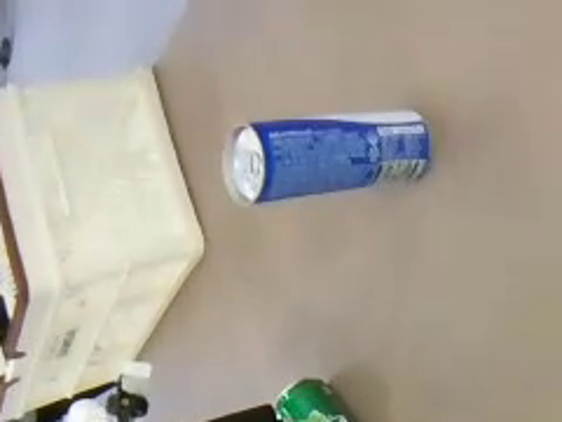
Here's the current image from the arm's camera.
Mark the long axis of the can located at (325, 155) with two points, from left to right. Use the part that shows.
(223, 176) and (428, 139)
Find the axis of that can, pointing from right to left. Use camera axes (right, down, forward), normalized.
x=-0.88, y=0.18, z=-0.44
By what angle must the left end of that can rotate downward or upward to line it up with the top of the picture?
turn it 10 degrees up
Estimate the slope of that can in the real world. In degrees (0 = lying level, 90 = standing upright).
85 degrees
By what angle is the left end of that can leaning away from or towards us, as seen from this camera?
30 degrees towards
